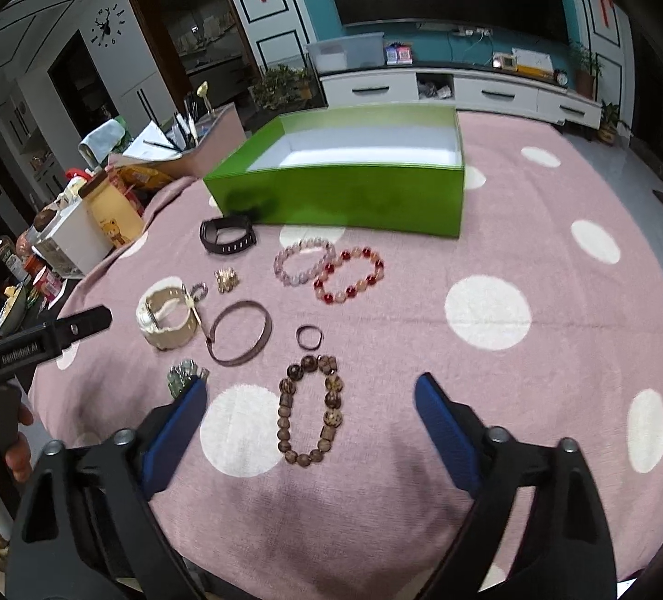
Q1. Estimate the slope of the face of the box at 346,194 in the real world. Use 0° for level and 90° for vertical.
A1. 89°

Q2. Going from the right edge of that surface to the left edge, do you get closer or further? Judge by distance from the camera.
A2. Further

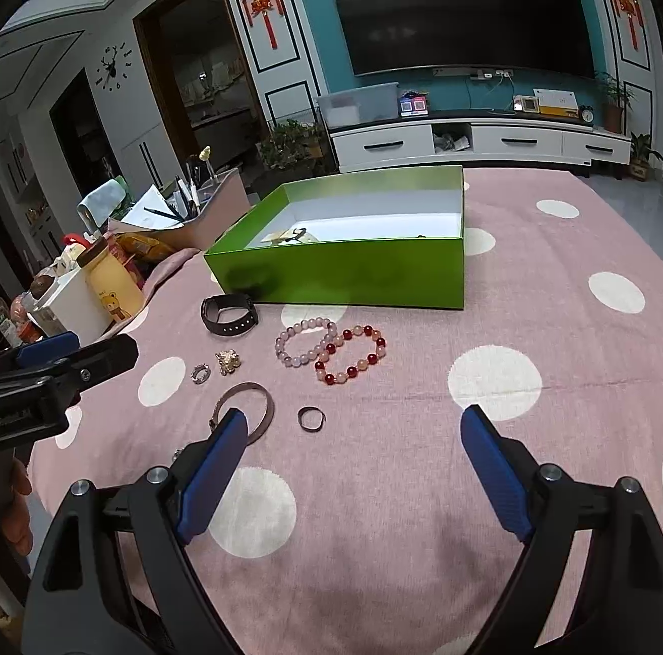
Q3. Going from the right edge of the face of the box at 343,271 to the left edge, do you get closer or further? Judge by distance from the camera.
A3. Further

